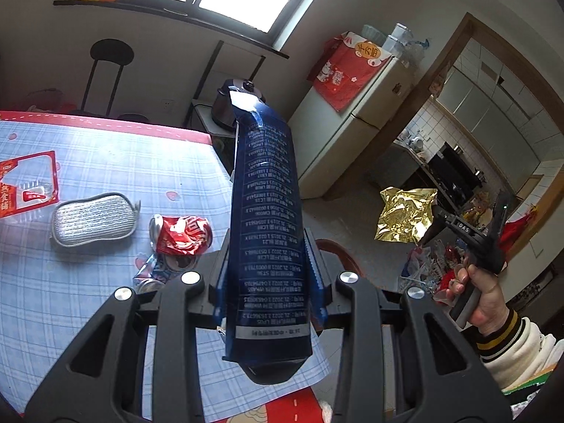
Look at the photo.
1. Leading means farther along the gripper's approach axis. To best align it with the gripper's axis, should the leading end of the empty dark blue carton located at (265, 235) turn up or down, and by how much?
Turn it down by 44 degrees.
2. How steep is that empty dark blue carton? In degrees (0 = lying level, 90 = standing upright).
16 degrees.
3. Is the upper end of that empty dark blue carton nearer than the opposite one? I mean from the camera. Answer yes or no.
No.
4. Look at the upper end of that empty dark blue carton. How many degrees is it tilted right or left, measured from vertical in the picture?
Left by 1 degree.
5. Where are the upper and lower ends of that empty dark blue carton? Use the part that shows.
(262, 88) and (269, 380)
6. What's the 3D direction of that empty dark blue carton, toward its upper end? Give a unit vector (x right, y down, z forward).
x=-0.05, y=-0.92, z=0.38
